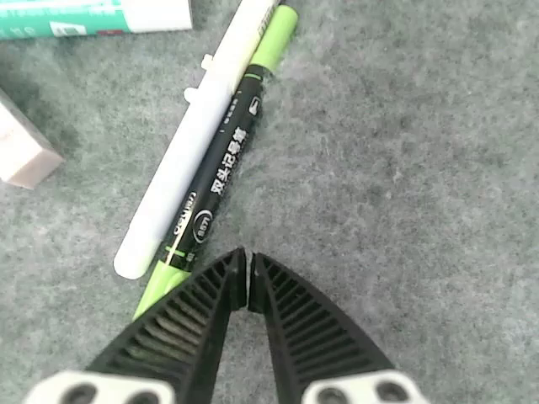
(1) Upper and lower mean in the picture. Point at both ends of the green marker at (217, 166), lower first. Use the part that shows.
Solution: (147, 323) and (287, 5)
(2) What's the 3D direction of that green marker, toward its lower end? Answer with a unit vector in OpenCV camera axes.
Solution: [-0.39, 0.92, -0.09]
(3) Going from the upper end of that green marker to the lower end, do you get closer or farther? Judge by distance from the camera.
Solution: Closer.
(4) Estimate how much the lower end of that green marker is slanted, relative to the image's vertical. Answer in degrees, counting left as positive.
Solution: 24
